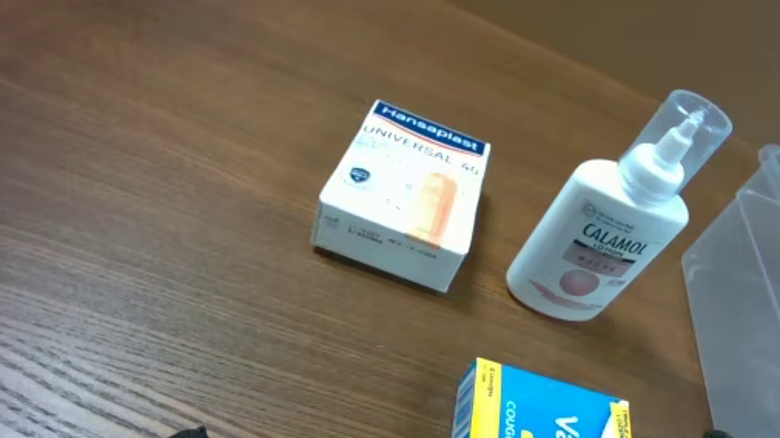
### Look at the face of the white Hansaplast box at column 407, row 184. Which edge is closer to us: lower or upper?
The lower edge

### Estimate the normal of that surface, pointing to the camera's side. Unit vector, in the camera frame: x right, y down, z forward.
(0.22, -0.68, -0.70)

